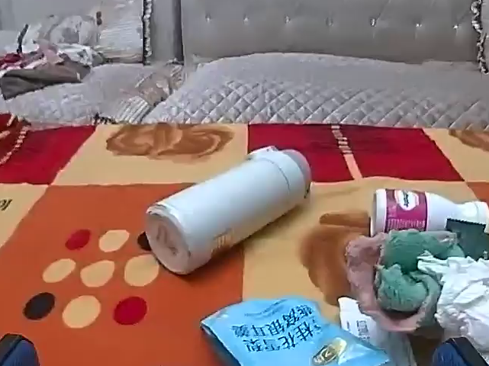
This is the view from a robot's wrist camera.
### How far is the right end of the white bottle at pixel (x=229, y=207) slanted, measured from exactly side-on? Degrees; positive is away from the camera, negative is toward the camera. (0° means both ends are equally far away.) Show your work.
Ends: right (x=306, y=161); left (x=153, y=253)
Axis, left to right (right, down, forward): (0.67, -0.38, 0.64)
Result: 38

